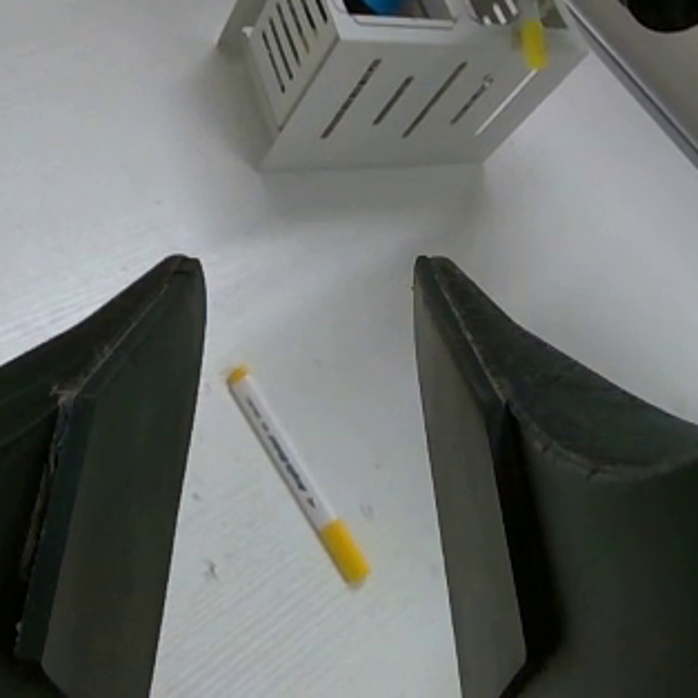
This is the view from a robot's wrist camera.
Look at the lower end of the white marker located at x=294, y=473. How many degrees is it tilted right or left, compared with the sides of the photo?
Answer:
32° right
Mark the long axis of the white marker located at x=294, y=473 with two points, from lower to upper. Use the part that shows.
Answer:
x=361, y=581 and x=231, y=371
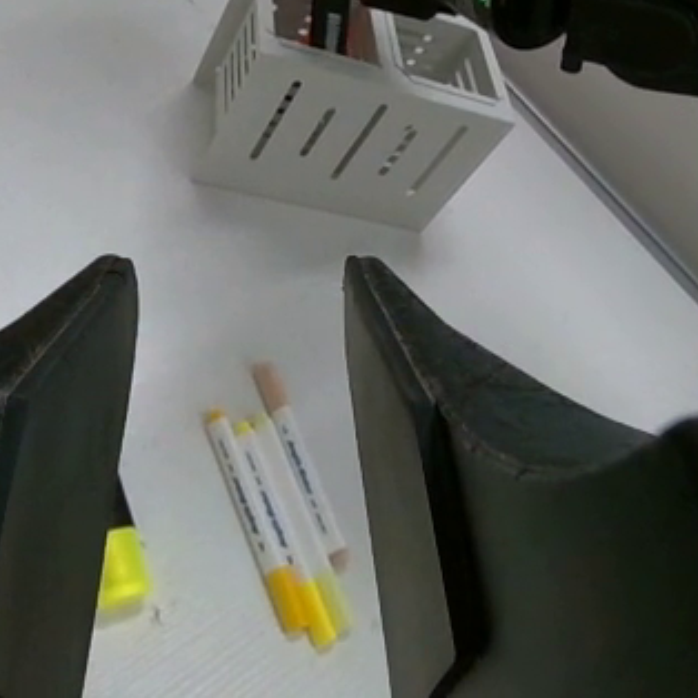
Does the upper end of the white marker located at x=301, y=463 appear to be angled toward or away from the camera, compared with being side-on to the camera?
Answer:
away from the camera
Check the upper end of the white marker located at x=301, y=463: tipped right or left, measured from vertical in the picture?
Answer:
left
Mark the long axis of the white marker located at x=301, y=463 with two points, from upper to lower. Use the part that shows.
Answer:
x=261, y=363 and x=343, y=570
